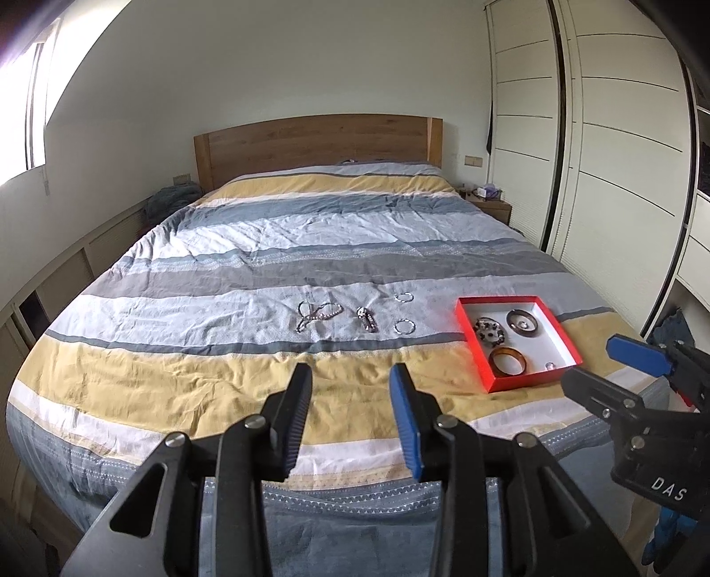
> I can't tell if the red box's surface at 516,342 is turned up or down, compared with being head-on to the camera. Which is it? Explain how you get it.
Normal (right, down, forward): [-0.01, -0.82, -0.57]
Result: up
